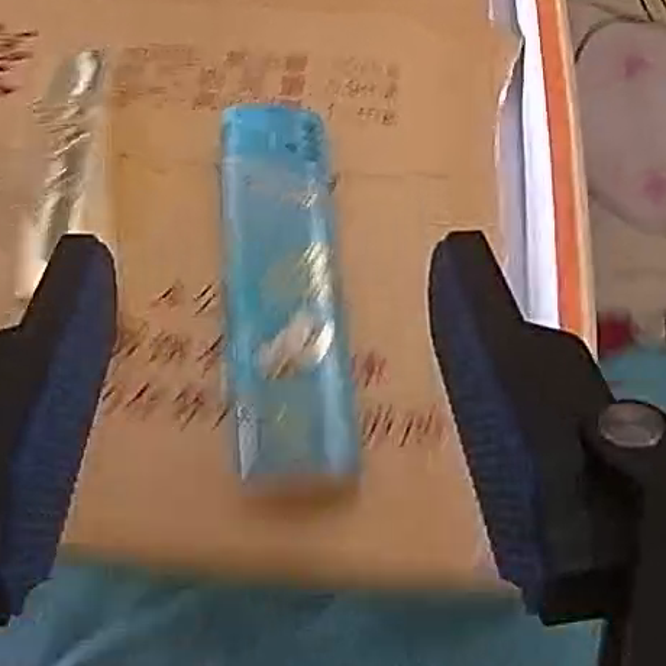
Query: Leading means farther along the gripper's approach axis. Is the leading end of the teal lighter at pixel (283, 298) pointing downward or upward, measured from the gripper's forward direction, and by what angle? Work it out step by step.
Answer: Ends: upper (265, 103); lower (301, 491)
Axis, lower to upper (right, down, forward): x=-0.11, y=-0.93, z=0.36
Fingers: x=-0.06, y=-0.57, z=0.82
Result: Upward by 34 degrees.
